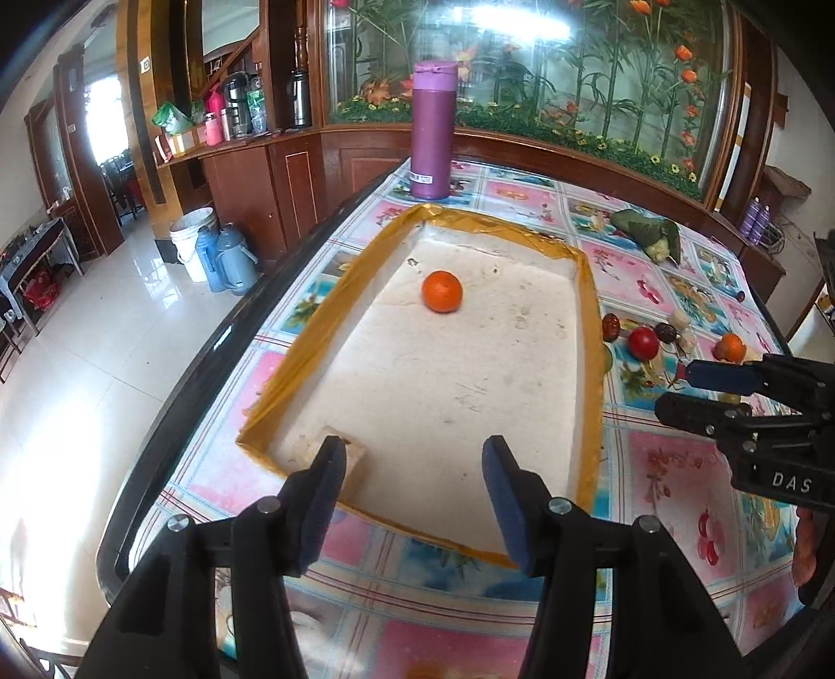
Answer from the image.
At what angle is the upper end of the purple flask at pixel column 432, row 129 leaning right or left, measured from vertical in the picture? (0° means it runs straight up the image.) 5° right
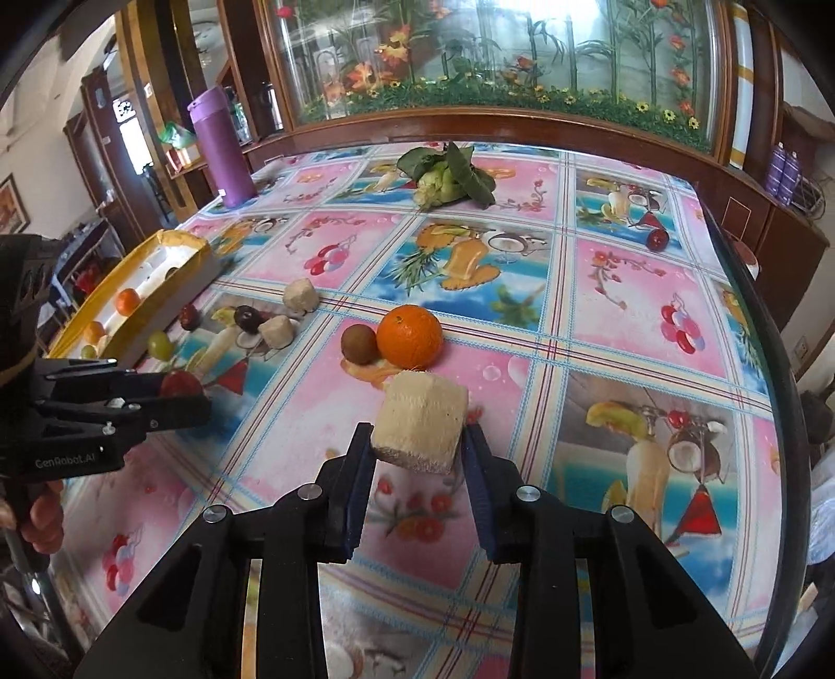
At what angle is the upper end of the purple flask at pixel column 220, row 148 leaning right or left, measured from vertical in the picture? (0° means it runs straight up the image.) 21° left
